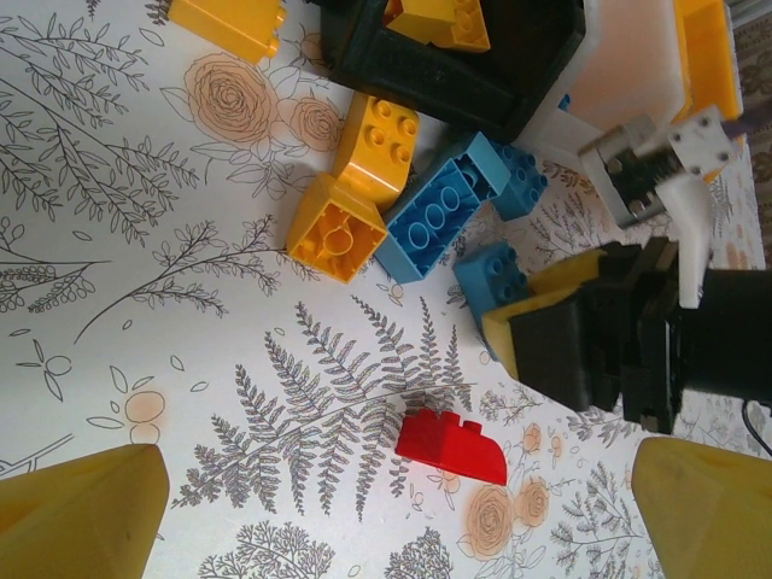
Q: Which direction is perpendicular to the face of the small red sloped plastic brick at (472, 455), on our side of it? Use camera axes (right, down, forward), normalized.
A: (0.57, -0.13, -0.81)
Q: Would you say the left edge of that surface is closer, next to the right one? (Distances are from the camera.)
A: Yes.
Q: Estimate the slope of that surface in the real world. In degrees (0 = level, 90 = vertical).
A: 2 degrees.
